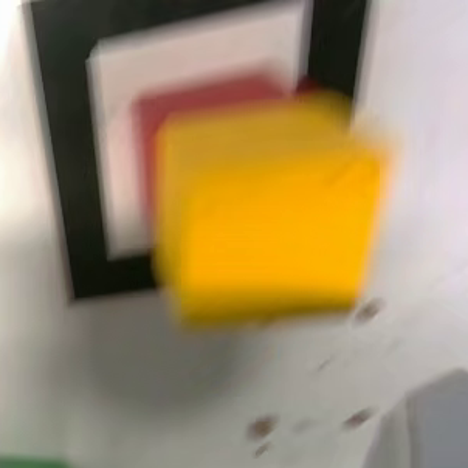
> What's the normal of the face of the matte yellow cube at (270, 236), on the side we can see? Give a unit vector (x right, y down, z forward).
[0.25, 0.41, -0.88]
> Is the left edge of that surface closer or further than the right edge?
closer
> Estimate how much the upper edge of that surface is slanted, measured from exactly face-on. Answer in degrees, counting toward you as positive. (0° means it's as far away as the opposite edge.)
26
